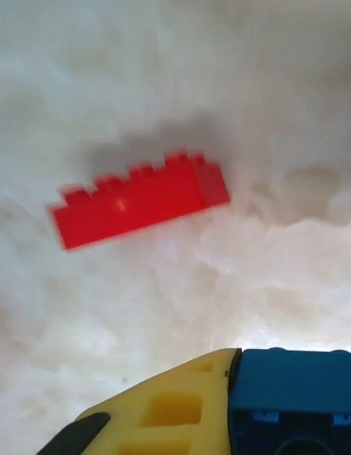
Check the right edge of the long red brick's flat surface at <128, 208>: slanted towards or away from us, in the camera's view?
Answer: Towards
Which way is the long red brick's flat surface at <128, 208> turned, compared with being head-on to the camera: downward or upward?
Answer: Down
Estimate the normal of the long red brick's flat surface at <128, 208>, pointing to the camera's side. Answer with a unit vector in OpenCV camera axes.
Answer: x=-0.43, y=0.17, z=-0.89
